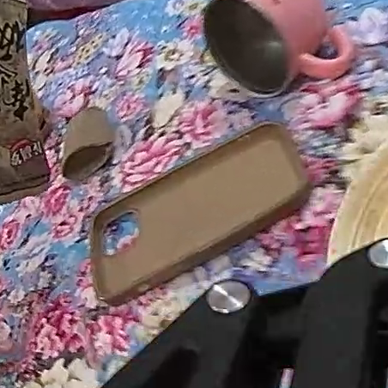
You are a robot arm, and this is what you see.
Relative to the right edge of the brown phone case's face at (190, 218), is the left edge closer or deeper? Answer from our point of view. Deeper.
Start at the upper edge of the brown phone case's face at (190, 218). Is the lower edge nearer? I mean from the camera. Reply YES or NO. YES
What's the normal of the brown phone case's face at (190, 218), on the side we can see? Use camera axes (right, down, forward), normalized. [-0.51, -0.64, -0.57]
